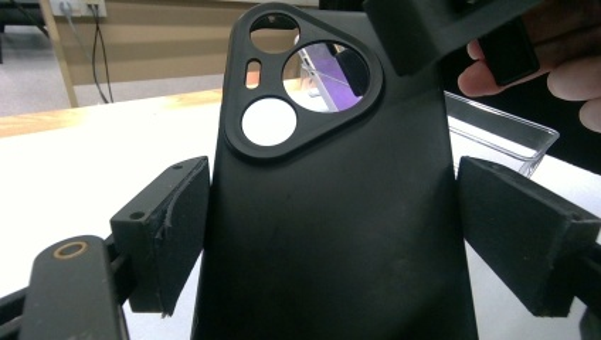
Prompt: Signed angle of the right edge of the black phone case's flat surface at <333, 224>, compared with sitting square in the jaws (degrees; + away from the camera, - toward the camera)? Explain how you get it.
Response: Normal (right, down, forward): [0.00, -0.29, -0.96]
Line between the fingertips: [1.00, 0.00, 0.00]
Result: 0

